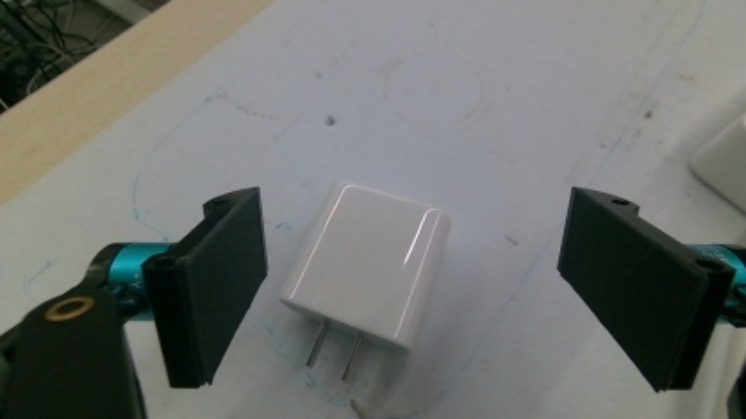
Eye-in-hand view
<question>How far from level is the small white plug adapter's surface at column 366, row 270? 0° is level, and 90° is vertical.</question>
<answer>1 degree</answer>
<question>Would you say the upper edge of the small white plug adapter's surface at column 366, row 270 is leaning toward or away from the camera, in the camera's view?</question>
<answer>away</answer>
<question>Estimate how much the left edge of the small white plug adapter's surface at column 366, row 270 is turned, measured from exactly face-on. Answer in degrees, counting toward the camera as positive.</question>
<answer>-4</answer>
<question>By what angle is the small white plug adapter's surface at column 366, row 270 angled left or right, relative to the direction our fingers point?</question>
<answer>4 degrees left</answer>
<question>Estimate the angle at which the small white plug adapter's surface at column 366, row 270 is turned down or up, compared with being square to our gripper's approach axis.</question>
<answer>43 degrees up</answer>
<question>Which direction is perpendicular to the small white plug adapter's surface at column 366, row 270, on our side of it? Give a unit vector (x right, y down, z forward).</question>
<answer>(-0.06, -0.41, -0.91)</answer>
